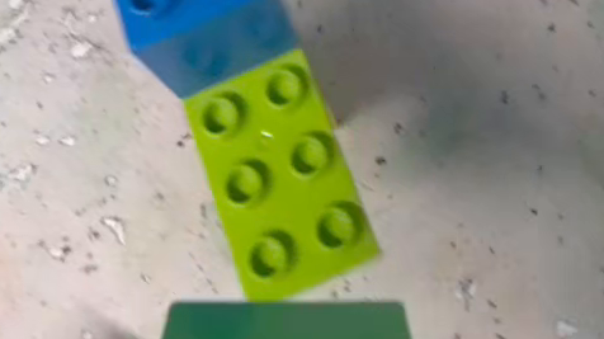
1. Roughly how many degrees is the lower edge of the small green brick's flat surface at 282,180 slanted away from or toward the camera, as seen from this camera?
Toward by 7 deg.
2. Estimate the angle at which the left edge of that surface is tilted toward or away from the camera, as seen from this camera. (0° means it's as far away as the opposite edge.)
Away by 2 deg.
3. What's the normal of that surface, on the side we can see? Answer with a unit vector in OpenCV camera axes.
[-0.02, -0.14, -0.99]
